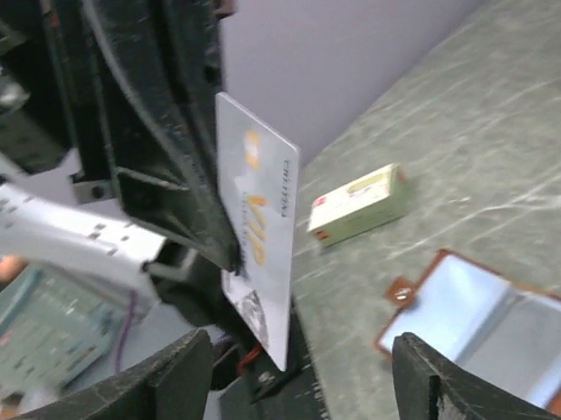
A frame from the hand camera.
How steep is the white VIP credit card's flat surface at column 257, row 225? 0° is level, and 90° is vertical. 50 degrees.
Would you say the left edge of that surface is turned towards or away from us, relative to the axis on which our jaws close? Away.
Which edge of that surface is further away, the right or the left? Left.
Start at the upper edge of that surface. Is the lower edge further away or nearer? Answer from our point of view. Further away.
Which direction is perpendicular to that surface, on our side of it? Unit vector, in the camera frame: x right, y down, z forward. (-0.87, 0.20, -0.45)
